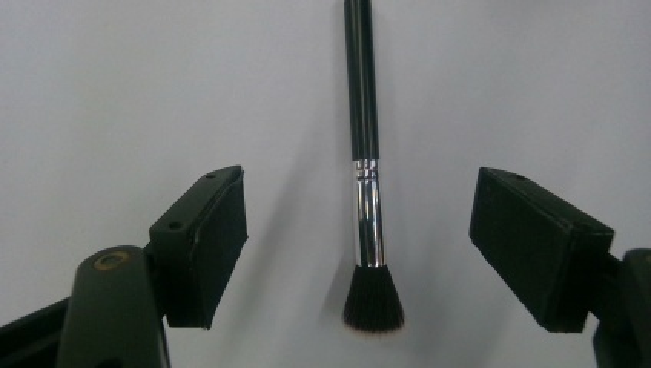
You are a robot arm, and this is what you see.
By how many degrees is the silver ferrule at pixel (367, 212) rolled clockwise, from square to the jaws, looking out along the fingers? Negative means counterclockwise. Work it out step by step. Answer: Ends: upper (365, 159); lower (370, 266)
Axis, lower to upper (right, down, forward): (-0.04, -1.00, 0.06)
Fingers: (0.00, -0.30, 0.95)
Result: -2
